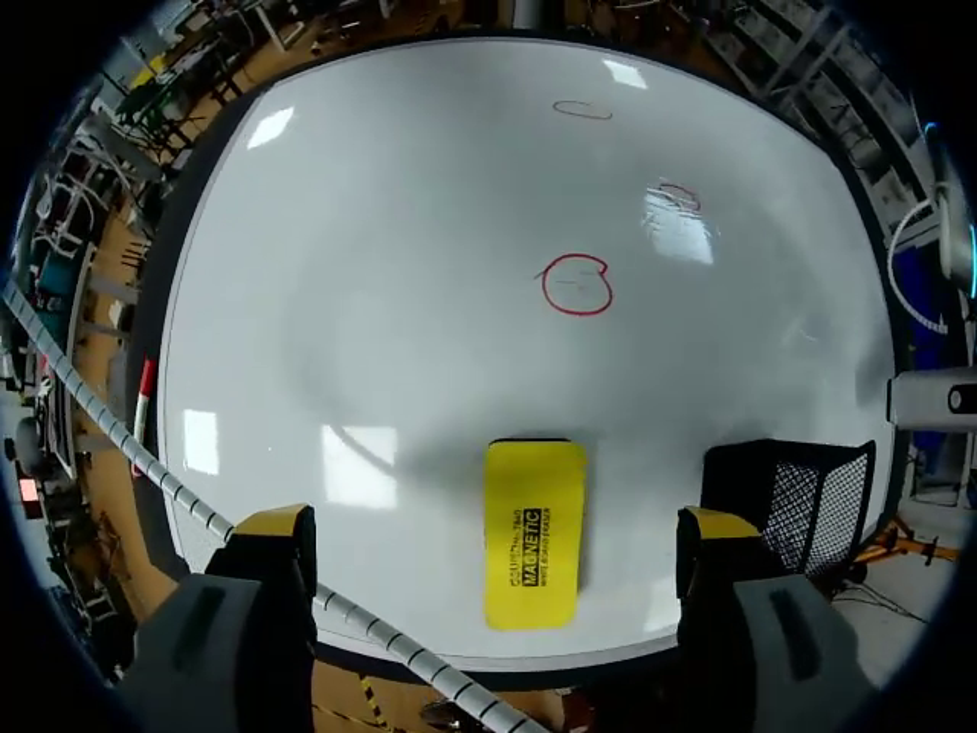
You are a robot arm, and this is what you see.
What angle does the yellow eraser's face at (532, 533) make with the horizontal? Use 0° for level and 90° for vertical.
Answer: 2 deg
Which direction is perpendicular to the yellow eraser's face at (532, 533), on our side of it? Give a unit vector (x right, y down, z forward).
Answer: [-0.05, -0.13, -0.99]
